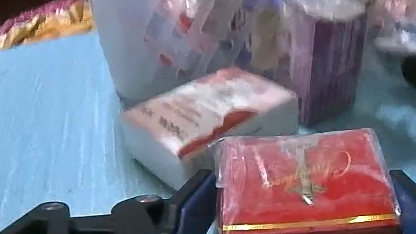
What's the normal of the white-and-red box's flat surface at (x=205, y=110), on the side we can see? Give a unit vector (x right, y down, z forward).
x=-0.06, y=-0.83, z=-0.56

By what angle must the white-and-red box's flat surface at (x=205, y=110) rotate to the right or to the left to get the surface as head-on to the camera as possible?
Turn it to the right by 6°.

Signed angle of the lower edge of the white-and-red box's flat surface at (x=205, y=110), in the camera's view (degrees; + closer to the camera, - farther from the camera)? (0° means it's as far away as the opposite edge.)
57

